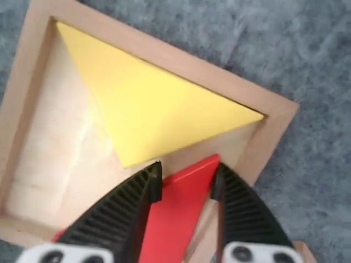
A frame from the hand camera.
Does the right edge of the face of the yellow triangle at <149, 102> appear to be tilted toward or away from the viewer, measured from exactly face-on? Toward the viewer.
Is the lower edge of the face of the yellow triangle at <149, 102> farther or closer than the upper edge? Farther.
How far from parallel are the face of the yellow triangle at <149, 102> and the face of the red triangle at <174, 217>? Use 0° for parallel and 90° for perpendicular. 3°.
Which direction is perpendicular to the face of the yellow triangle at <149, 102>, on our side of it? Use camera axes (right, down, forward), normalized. [-0.07, 0.29, -0.95]
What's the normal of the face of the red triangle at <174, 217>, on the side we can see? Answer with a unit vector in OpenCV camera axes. [-0.03, 0.32, -0.95]
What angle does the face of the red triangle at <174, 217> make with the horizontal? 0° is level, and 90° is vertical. 4°.
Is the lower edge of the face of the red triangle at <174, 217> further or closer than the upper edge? Further.
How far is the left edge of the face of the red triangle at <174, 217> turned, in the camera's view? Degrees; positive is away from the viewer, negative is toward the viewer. 2
